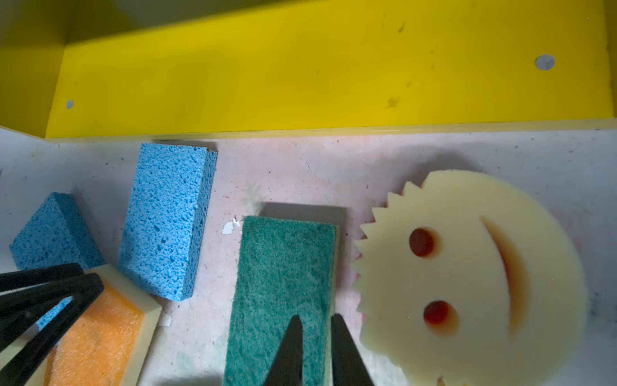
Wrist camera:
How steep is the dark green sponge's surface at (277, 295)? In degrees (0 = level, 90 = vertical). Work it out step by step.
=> Normal (right, down, forward): [-0.27, -0.18, -0.95]
Up: [-0.26, -0.12, -0.96]
Result: 4°
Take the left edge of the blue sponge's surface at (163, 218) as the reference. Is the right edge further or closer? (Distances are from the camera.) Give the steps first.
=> Normal (right, down, forward): [-0.25, -0.16, -0.96]
Result: closer
